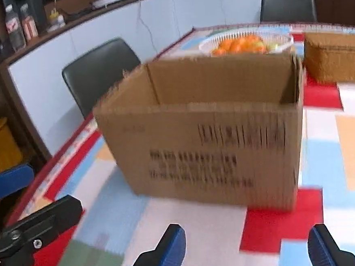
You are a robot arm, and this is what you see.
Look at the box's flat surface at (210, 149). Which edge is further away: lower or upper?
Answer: Lower
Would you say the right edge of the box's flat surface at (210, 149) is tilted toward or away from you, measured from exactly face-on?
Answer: Toward
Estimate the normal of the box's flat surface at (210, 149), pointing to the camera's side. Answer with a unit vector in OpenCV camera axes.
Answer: [-0.37, 0.62, -0.69]
